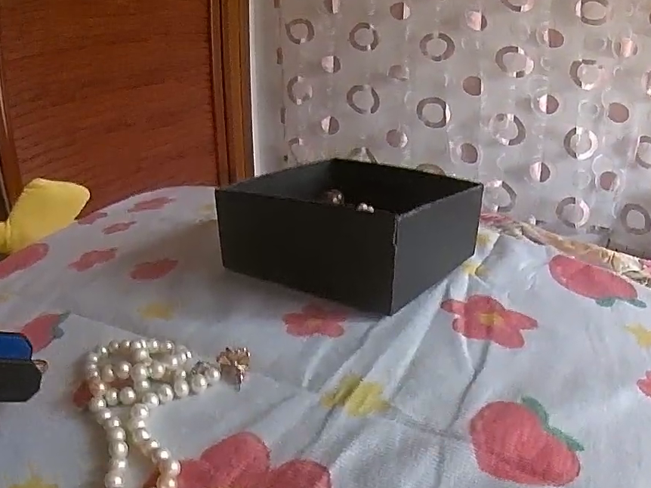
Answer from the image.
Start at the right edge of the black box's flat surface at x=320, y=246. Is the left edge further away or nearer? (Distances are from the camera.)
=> Further away.
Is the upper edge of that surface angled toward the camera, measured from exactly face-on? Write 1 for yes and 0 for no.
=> 1
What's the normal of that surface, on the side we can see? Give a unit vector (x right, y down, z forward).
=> x=-0.59, y=0.31, z=-0.75
